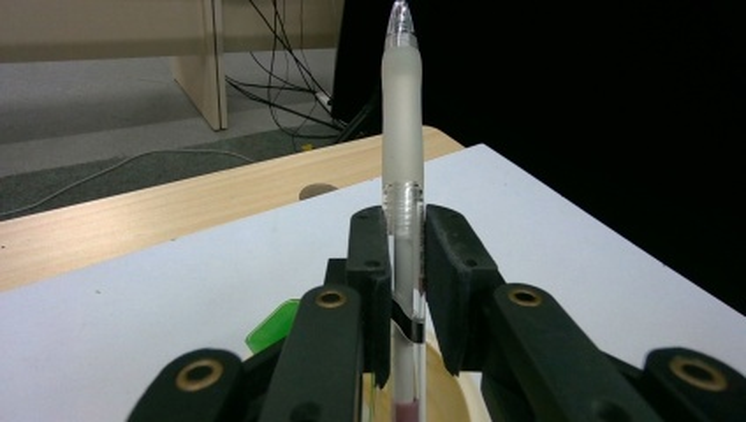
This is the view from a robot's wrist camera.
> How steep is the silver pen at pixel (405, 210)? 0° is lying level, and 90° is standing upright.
42°
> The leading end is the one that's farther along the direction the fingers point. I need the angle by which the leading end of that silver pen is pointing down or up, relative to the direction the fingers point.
65° up
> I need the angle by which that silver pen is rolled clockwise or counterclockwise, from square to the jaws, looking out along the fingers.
1° counterclockwise
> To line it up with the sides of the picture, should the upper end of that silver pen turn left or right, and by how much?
turn it 1° right
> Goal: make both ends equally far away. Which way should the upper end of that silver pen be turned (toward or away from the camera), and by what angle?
turn it 8° toward the camera
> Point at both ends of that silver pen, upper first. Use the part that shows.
(399, 0) and (410, 421)
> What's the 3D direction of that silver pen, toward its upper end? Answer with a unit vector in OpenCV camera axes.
[-0.02, -0.99, 0.11]
